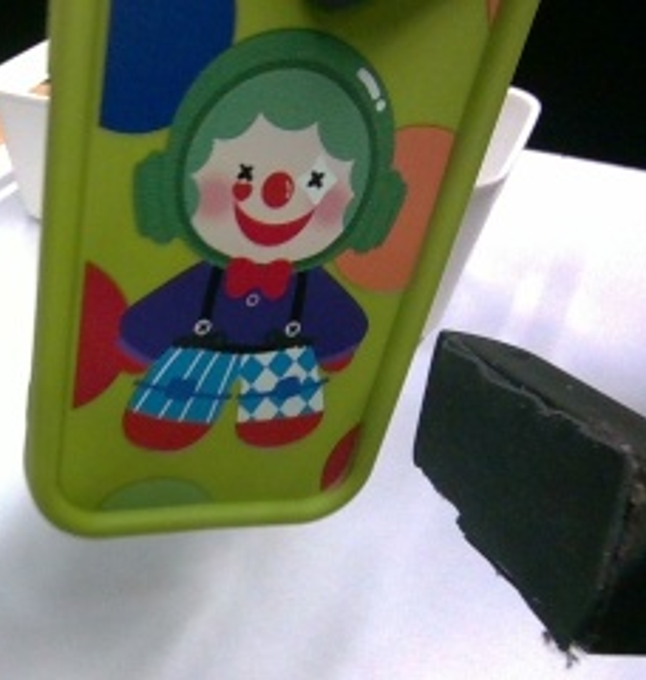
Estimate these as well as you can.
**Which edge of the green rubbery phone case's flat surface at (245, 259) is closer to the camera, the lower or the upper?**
Upper.

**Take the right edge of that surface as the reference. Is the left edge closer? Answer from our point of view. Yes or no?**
Yes.

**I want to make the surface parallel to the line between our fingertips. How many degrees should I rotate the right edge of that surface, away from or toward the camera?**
Turn it toward the camera by 11 degrees.

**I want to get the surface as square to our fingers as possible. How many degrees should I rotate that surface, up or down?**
Turn it up by 8 degrees.

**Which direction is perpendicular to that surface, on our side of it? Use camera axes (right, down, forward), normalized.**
x=0.46, y=0.42, z=-0.78

